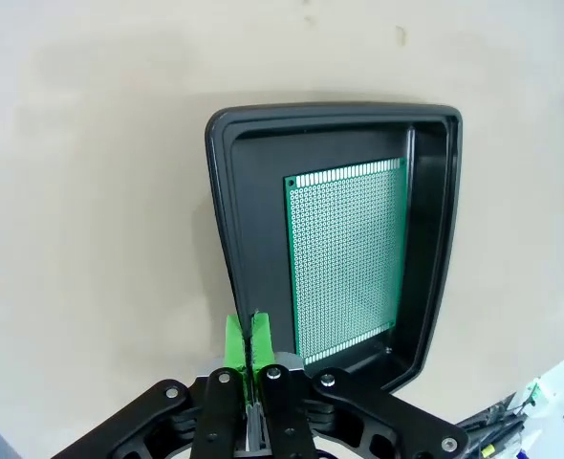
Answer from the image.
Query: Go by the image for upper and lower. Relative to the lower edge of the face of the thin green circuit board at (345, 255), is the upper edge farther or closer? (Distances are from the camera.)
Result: Closer
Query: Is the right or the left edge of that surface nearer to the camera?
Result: Left
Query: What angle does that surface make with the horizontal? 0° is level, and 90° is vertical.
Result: 11°
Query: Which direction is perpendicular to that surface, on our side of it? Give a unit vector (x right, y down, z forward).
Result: [0.41, 0.32, -0.85]
